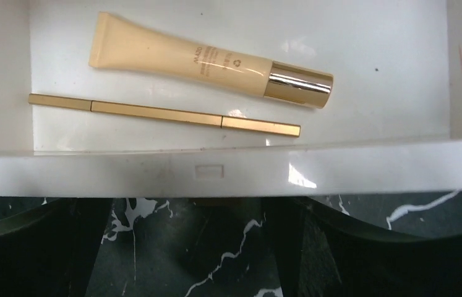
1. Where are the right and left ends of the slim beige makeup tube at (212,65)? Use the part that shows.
(329,95) and (91,35)
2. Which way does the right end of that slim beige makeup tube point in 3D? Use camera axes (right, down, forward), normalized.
[0.96, 0.29, -0.05]
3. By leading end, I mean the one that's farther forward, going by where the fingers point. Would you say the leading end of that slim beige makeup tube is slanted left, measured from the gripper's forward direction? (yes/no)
yes
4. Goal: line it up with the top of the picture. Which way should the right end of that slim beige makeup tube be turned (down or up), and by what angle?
turn it up by 14 degrees
